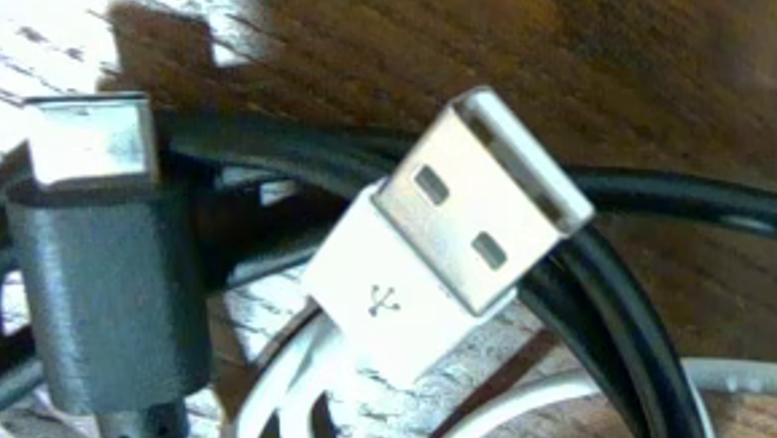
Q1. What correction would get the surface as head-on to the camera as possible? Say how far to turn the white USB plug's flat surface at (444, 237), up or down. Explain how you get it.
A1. Normal (right, down, forward): x=-0.54, y=0.29, z=-0.79
Result: turn it up by 20 deg

